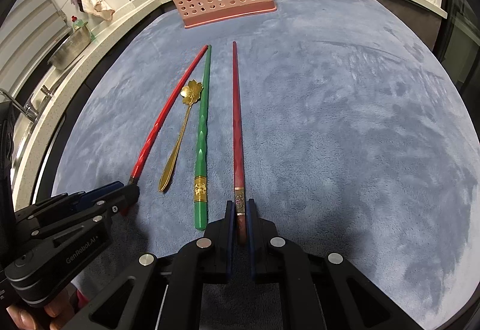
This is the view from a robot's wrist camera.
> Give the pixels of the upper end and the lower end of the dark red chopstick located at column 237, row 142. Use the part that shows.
column 234, row 41 and column 241, row 243
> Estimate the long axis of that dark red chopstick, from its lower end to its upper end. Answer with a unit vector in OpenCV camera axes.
x=-0.04, y=-0.90, z=0.43
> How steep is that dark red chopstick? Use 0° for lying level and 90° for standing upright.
1°
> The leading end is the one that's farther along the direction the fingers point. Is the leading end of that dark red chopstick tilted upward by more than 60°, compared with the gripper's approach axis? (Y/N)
N
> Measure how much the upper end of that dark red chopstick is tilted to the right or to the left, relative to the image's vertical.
left by 2°
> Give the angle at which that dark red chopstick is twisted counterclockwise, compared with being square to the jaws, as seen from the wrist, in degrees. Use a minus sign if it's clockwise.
3
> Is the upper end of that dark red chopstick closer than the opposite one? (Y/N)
N
